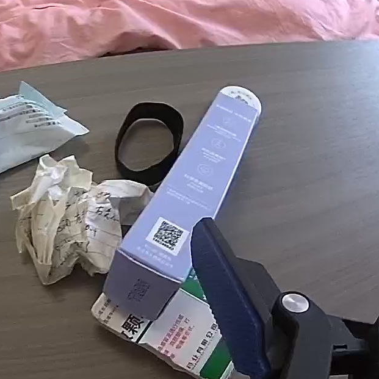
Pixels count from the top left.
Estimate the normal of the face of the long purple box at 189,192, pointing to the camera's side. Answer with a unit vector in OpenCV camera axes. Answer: x=0.30, y=-0.65, z=-0.70
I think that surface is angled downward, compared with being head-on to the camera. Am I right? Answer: no
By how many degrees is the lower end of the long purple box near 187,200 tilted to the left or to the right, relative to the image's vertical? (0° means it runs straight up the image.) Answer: left by 29°
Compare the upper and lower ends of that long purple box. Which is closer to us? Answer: lower
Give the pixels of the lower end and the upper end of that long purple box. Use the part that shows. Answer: 121,308 and 244,88
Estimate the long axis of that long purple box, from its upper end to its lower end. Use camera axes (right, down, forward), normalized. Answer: x=-0.35, y=0.62, z=-0.70
